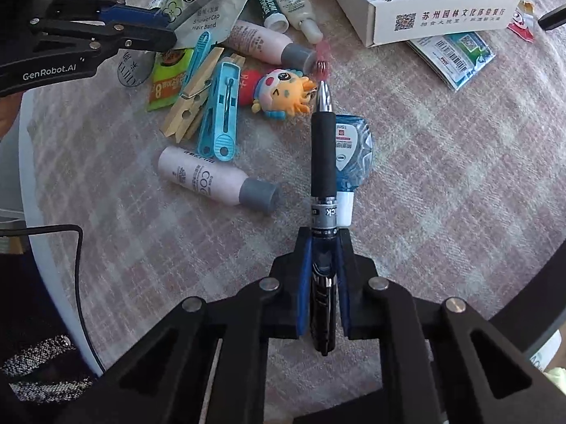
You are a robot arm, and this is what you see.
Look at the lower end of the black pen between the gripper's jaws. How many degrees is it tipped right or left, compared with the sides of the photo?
0 degrees
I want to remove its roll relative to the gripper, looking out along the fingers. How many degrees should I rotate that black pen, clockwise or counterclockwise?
0 degrees
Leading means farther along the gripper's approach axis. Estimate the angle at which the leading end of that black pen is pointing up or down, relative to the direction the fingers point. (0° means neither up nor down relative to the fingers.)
72 degrees up
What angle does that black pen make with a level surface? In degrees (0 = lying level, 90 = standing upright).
7 degrees
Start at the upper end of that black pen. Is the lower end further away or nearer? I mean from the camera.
further away
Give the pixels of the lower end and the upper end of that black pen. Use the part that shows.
x=323, y=355 and x=323, y=81
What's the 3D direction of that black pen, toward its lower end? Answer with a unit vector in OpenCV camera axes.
[0.00, 0.99, 0.12]
